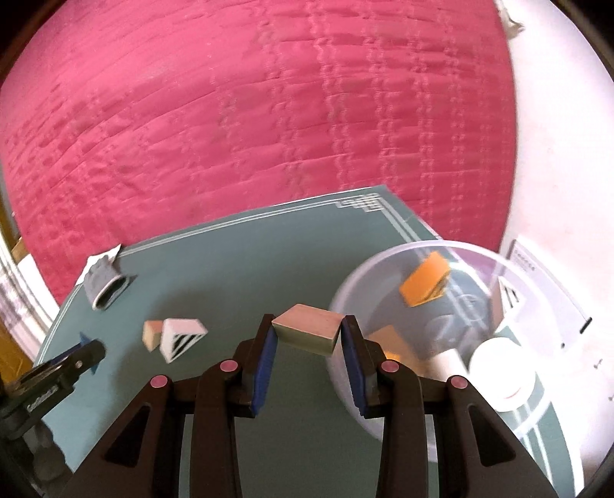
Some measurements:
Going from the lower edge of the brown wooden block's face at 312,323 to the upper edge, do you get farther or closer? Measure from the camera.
farther
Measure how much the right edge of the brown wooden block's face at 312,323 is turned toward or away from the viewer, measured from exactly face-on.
away from the viewer by 8 deg
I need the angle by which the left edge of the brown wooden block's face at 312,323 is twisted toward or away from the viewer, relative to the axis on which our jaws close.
toward the viewer by 4 deg
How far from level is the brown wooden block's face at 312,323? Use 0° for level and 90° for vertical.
19 deg
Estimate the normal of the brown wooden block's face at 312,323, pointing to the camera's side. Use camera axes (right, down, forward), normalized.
(0.08, -0.93, -0.37)
